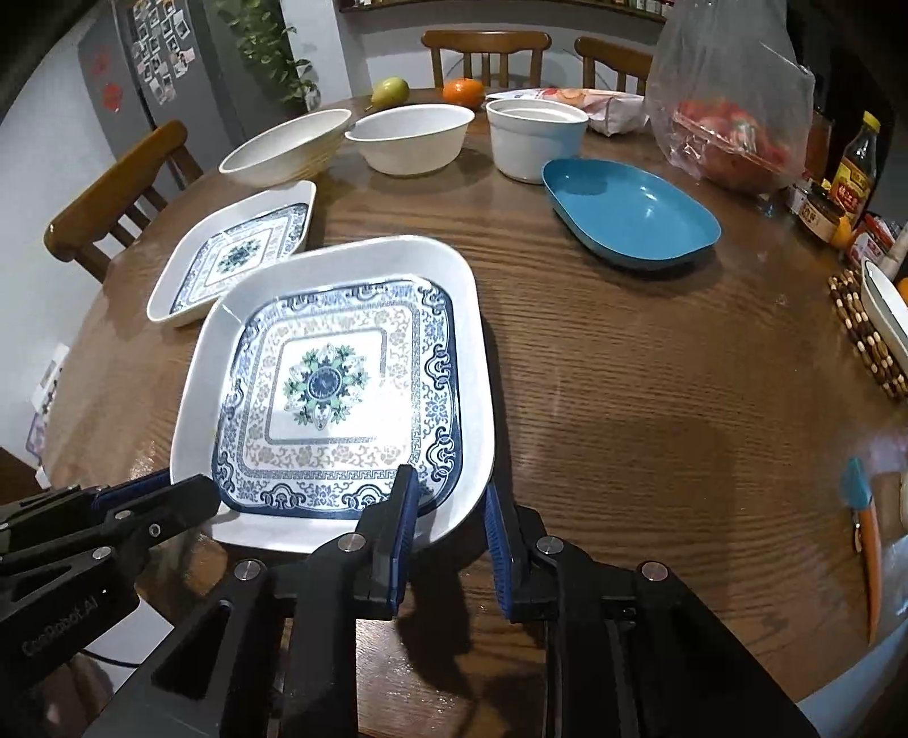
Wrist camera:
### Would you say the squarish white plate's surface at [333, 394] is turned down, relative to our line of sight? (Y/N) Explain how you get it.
Normal (right, down, forward): x=-0.07, y=-0.49, z=-0.87
Result: N

